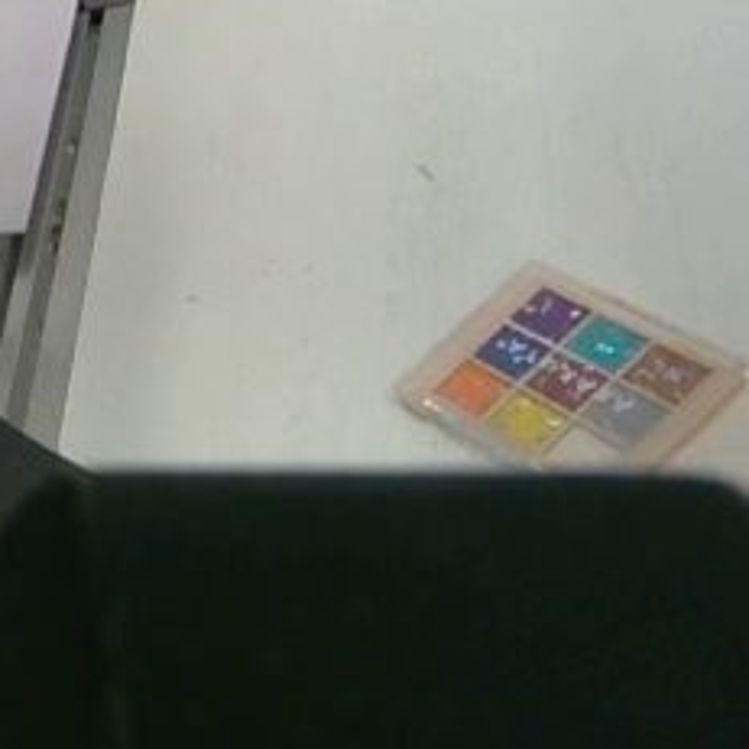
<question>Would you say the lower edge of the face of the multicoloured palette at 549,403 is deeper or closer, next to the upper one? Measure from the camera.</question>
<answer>Closer</answer>
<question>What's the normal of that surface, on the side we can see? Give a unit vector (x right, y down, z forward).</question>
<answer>x=-0.14, y=-0.55, z=-0.82</answer>
